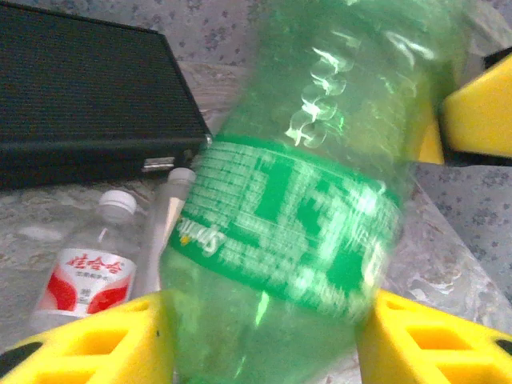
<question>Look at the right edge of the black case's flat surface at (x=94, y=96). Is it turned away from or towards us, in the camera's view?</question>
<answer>away</answer>
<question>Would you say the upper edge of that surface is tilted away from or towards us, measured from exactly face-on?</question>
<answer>away</answer>
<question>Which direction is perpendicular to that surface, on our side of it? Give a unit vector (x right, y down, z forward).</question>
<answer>(0.47, -0.52, -0.71)</answer>
